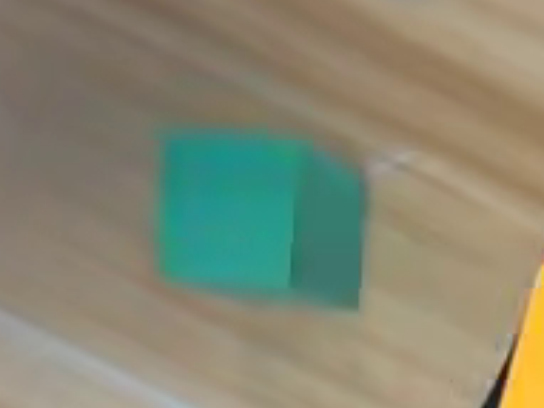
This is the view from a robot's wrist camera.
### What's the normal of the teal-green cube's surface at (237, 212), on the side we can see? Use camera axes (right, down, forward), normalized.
[-0.49, -0.21, -0.85]

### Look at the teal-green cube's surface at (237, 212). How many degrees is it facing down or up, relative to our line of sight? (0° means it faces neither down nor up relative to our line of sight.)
13° up

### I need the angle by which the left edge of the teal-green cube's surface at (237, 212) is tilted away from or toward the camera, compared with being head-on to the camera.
31° away

